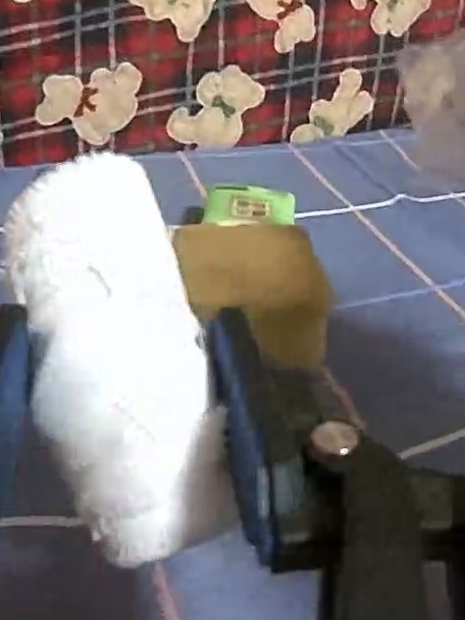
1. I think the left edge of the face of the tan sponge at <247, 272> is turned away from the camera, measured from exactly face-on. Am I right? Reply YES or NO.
NO
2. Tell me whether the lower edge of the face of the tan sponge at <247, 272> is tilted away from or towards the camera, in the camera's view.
towards the camera
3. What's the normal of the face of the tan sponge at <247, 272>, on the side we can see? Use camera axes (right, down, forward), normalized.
x=0.10, y=-0.75, z=-0.65
